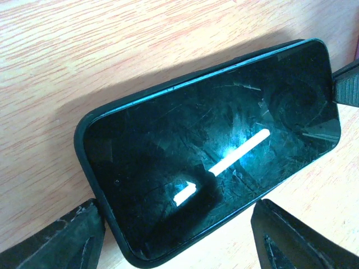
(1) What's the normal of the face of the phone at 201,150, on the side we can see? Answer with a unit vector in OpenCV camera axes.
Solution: x=0.39, y=0.06, z=-0.92
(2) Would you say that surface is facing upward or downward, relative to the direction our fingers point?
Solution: upward
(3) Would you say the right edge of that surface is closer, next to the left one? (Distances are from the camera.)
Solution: no
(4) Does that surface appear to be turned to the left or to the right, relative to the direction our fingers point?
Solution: to the right
